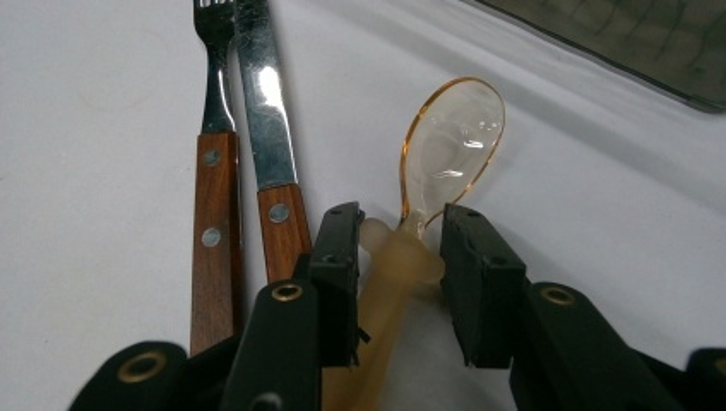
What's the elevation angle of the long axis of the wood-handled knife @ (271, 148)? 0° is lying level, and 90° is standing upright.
3 degrees

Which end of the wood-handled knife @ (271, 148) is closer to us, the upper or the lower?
lower

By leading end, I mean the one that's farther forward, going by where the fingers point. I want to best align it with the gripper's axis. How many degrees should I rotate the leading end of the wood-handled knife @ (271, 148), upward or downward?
turn it 48 degrees down

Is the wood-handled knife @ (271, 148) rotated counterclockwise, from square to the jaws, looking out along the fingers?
yes

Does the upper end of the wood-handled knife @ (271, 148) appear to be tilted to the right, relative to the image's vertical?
no

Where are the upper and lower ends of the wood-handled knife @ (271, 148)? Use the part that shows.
(249, 0) and (291, 278)

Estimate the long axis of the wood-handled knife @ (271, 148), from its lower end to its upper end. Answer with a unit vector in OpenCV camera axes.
[-0.22, -0.89, 0.39]

